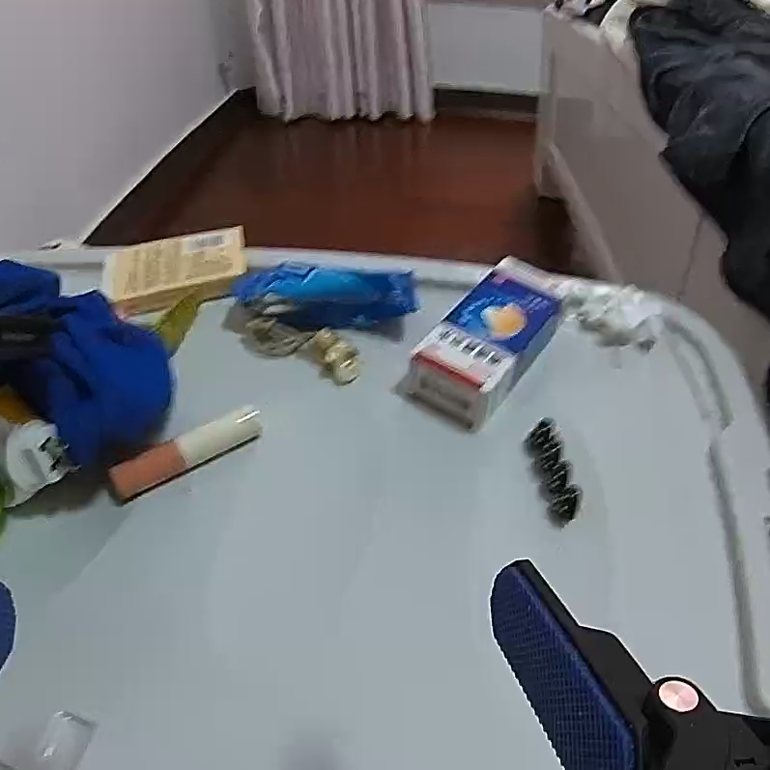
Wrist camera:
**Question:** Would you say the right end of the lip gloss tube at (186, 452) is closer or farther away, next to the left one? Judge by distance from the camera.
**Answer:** Farther away.

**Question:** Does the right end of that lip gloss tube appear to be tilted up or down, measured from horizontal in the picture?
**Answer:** Up.

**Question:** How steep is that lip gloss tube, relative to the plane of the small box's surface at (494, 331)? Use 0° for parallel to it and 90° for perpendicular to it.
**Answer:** 6 deg.

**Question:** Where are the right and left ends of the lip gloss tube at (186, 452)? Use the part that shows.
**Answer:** (261, 418) and (112, 486)

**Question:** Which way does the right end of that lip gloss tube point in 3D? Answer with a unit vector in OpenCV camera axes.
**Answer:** [0.78, -0.37, 0.50]

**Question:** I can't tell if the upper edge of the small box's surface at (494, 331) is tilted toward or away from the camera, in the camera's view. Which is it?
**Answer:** Away from the camera.

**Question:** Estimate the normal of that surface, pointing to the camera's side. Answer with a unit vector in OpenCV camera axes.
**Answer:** [0.01, -0.68, -0.73]

